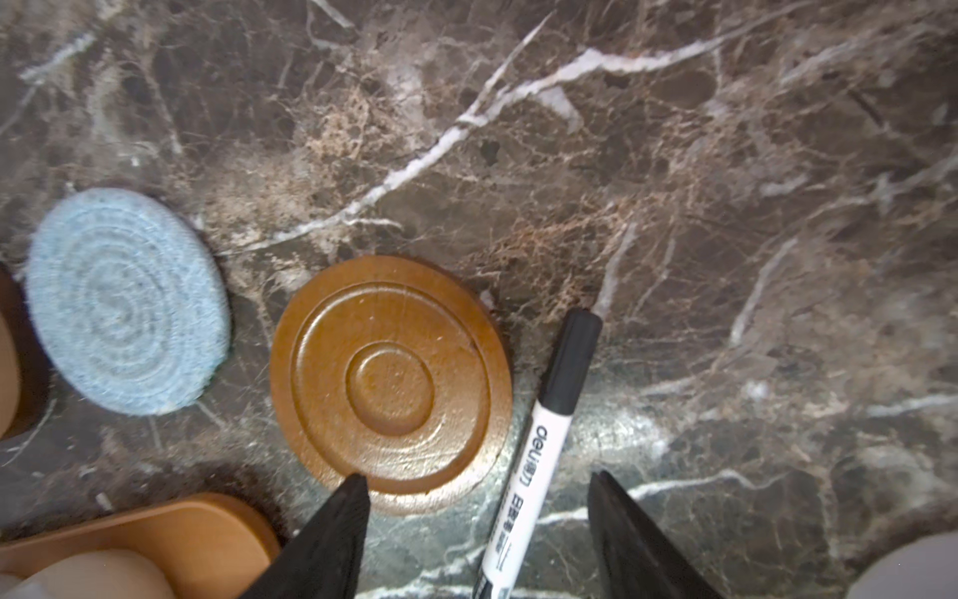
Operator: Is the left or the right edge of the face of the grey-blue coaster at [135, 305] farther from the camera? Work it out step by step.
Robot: Normal (right, down, forward): x=-0.13, y=0.17, z=-0.98
Result: The left edge.
